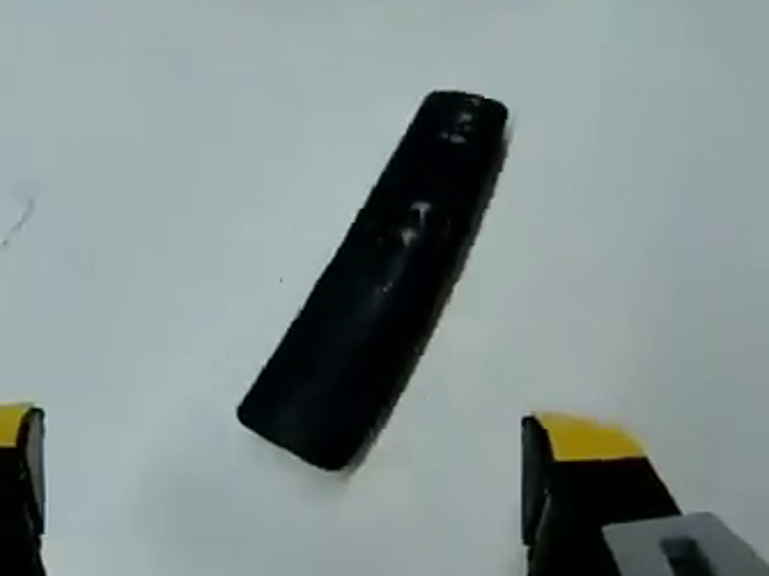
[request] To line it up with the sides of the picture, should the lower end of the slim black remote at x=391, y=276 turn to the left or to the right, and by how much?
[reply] turn it 27° right
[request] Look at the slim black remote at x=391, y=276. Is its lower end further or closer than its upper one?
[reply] closer
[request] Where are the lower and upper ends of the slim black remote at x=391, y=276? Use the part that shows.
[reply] x=291, y=452 and x=476, y=92
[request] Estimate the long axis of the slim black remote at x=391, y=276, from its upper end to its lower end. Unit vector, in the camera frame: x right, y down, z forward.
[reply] x=-0.43, y=0.85, z=-0.31
